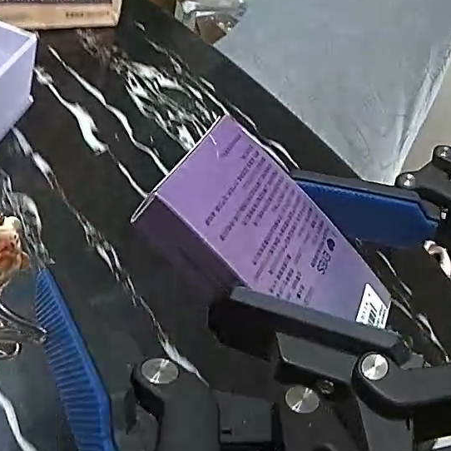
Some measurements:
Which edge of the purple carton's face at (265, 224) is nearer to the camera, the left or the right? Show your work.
Normal (right, down, forward): [0.57, -0.46, -0.68]
Result: Left.
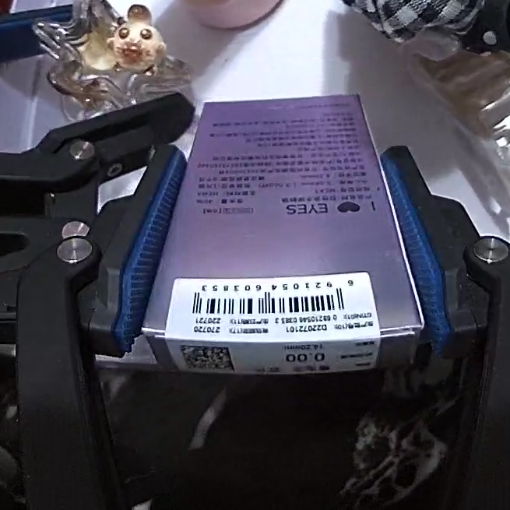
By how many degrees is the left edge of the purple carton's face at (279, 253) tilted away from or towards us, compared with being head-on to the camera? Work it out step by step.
Normal (right, down, forward): [-0.08, -0.70, -0.71]
Result: Away by 4 degrees.
